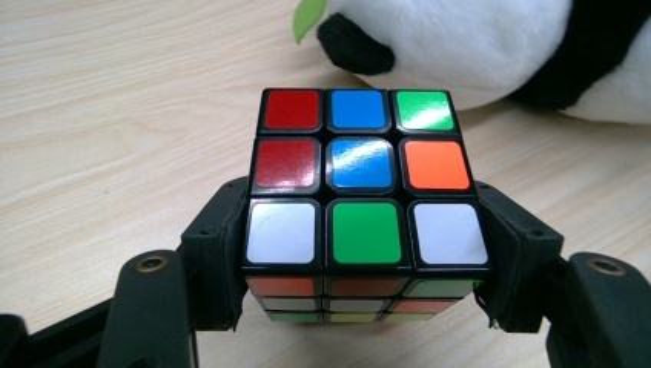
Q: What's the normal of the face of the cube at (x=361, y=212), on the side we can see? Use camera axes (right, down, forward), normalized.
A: x=0.01, y=-0.47, z=-0.88
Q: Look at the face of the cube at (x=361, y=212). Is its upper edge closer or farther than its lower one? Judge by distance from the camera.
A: Farther
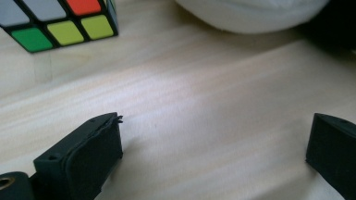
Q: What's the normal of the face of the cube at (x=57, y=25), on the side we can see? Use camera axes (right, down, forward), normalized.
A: x=0.21, y=0.86, z=-0.47
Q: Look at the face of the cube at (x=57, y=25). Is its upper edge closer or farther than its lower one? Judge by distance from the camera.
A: Closer
